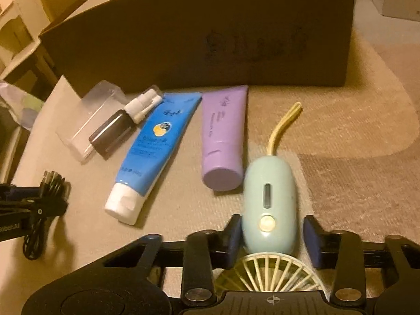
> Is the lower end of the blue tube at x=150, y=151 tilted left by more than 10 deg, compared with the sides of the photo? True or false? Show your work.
Ends: lower x=117, y=219; upper x=189, y=87
Result: True.
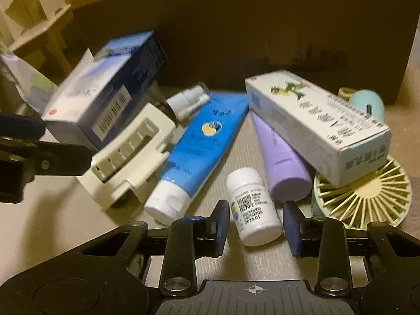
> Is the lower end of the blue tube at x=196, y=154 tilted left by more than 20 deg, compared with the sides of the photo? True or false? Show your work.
Ends: lower x=158, y=220; upper x=237, y=89
Result: True.
